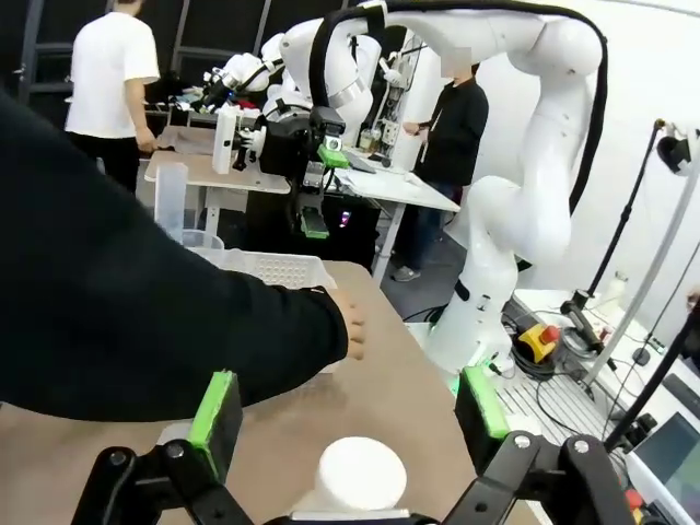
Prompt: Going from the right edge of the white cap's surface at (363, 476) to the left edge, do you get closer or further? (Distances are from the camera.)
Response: closer

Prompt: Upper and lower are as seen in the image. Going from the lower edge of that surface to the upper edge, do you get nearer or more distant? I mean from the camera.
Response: more distant

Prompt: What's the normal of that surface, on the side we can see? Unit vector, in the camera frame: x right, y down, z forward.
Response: [0.23, -0.88, -0.42]

